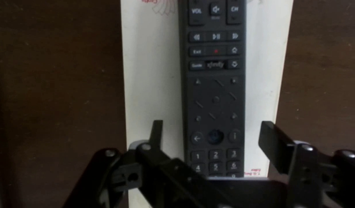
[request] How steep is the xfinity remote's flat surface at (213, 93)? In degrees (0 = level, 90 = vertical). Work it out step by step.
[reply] Normal (right, down, forward): [0.08, 0.21, -0.97]
Up: [0.10, 0.27, -0.96]
Result: 3 degrees.
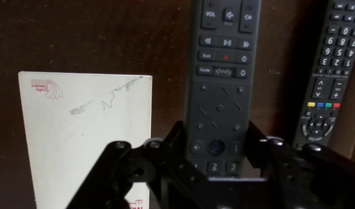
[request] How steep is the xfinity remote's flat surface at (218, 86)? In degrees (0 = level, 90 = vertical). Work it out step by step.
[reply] Normal (right, down, forward): [0.16, 0.12, -0.98]
Up: [0.18, 0.27, -0.94]
Result: 9 degrees.
